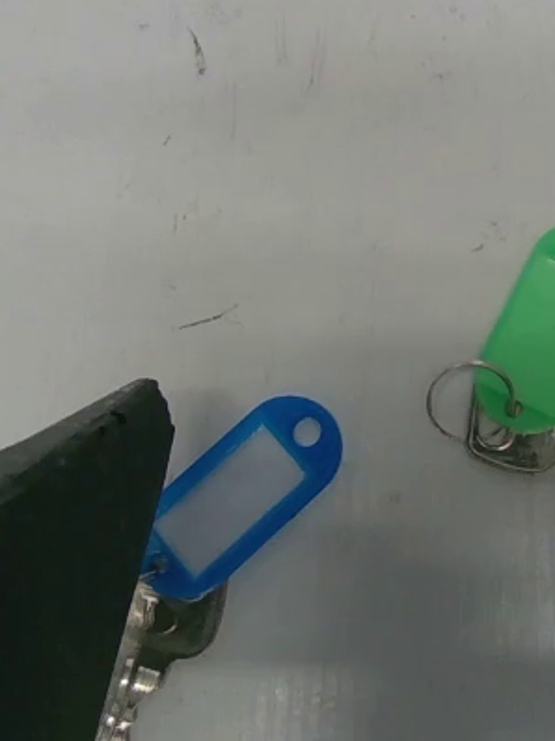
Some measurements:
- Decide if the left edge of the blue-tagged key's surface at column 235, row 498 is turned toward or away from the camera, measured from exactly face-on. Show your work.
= Normal (right, down, forward): (-0.22, -0.25, -0.94)
Result: away from the camera
